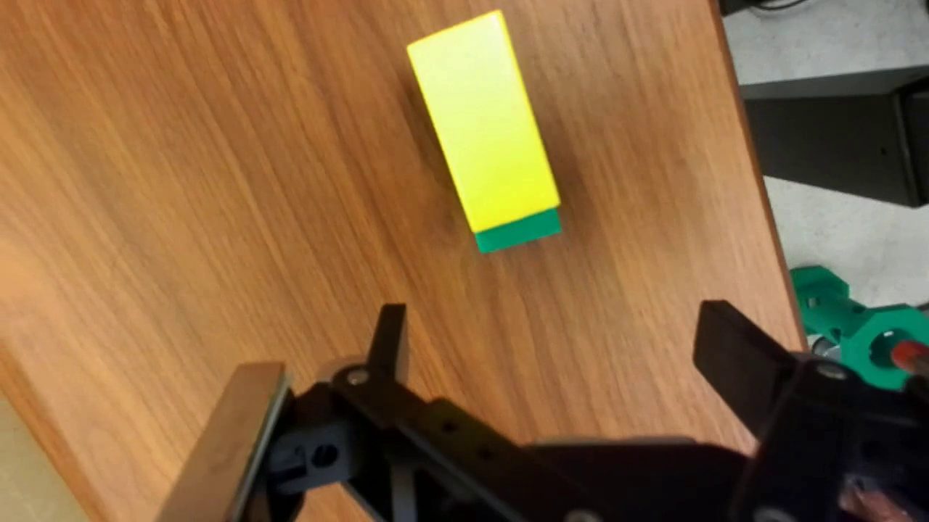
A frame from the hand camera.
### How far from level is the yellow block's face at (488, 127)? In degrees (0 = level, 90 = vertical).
2 deg

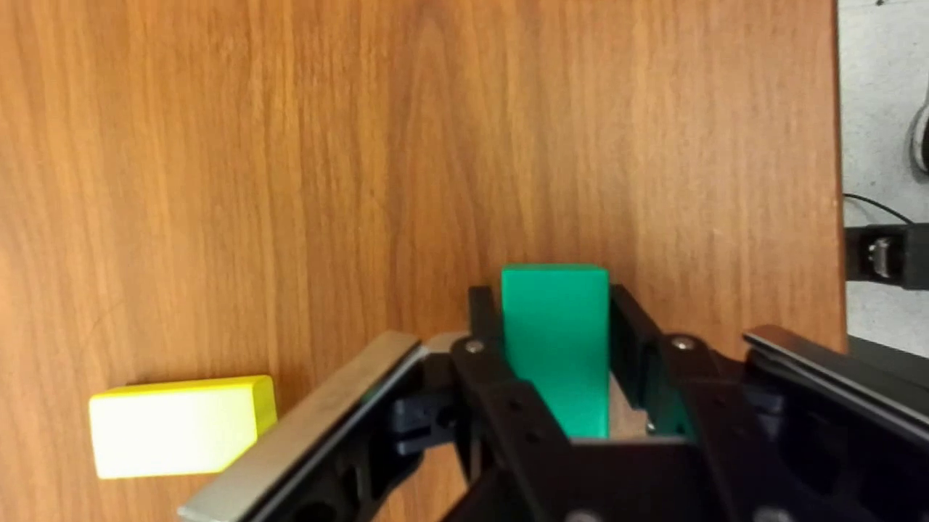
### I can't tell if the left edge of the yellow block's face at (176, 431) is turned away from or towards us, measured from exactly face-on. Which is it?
Away

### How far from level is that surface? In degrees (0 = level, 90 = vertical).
2 deg

